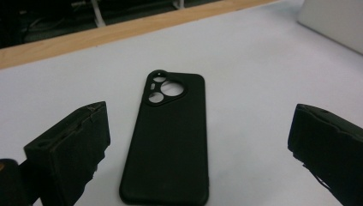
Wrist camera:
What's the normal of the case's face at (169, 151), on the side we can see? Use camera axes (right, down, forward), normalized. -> [0.04, -0.64, -0.76]
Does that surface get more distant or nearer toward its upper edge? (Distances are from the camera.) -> More distant
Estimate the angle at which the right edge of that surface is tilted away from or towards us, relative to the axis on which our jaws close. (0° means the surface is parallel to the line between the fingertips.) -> 3° away
